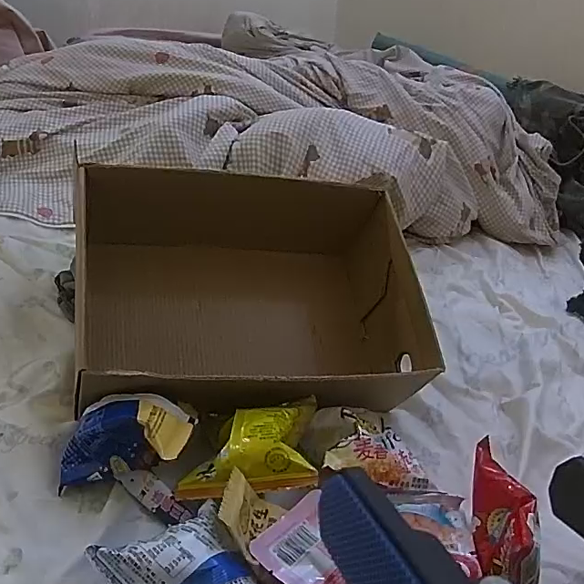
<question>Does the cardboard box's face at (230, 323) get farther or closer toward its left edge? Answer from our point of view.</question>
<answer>closer</answer>
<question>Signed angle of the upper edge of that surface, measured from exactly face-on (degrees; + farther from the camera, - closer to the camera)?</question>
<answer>31</answer>
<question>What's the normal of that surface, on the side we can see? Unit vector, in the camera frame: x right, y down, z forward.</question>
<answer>[0.35, -0.54, -0.77]</answer>
